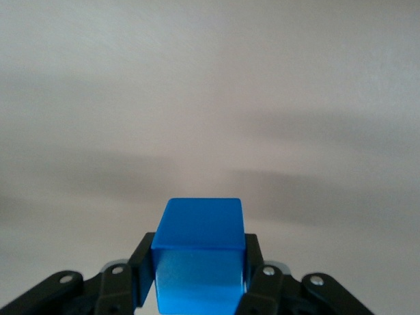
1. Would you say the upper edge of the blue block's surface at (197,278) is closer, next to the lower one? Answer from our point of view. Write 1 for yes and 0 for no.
1
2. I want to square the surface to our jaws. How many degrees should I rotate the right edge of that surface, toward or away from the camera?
Turn it away from the camera by 1°.
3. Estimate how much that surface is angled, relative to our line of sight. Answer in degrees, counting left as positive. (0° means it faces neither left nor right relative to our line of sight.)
6
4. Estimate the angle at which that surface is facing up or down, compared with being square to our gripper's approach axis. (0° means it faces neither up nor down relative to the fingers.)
Down by 5°.
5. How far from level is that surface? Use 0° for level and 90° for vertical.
6°.
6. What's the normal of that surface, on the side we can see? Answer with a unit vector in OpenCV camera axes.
(-0.04, 0.22, -0.98)
